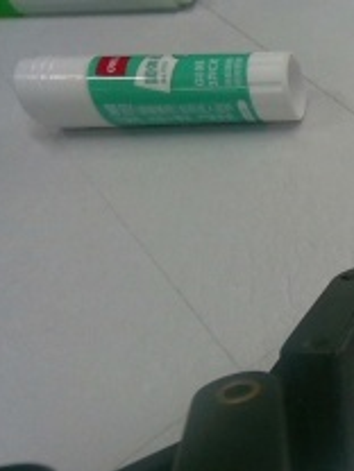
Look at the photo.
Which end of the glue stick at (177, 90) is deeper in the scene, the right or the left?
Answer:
left
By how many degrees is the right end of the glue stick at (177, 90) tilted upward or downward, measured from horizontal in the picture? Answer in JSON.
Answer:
{"direction": "none", "degrees": 0}
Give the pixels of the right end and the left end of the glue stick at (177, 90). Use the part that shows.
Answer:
(304, 89) and (16, 89)
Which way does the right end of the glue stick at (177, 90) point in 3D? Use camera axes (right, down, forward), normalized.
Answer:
(0.89, -0.04, -0.45)
